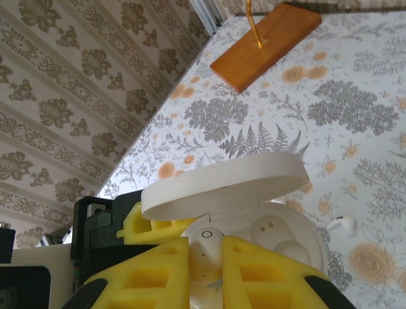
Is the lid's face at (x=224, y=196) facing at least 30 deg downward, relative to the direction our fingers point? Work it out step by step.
Normal (right, down, forward): (0.16, 0.91, -0.38)
Fingers: (-0.01, -0.42, 0.91)
Result: Yes.
